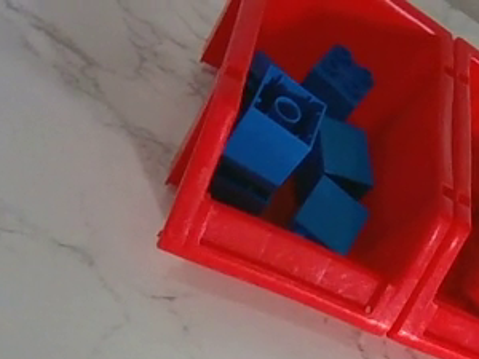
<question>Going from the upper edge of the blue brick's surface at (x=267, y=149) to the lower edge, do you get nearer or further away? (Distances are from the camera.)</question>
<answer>further away</answer>
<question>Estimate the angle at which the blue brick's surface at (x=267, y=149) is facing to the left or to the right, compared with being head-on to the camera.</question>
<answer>15° left</answer>
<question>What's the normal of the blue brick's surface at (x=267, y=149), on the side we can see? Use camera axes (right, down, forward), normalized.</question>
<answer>[-0.21, 0.69, -0.69]</answer>
